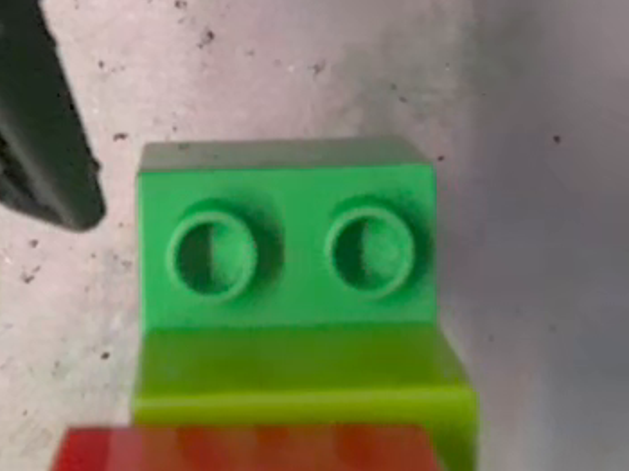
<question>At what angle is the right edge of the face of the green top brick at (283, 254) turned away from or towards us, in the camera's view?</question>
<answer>3° away</answer>
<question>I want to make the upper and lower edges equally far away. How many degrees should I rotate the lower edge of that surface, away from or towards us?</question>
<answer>turn it 9° towards us</answer>
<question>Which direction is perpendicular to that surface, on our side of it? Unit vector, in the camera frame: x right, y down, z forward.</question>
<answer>[0.07, 0.13, -0.99]</answer>
